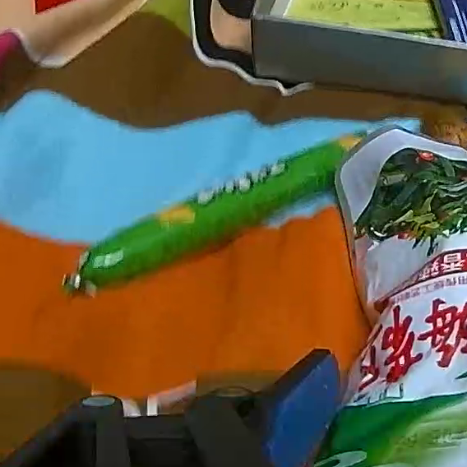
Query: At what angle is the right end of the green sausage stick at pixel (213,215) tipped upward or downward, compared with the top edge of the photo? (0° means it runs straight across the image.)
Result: 25° up
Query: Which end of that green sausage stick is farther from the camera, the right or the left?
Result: right
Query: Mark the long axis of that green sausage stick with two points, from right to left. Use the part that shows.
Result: (366,147) and (63,289)
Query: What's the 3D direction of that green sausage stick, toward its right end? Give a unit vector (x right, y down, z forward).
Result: [0.82, -0.39, 0.41]
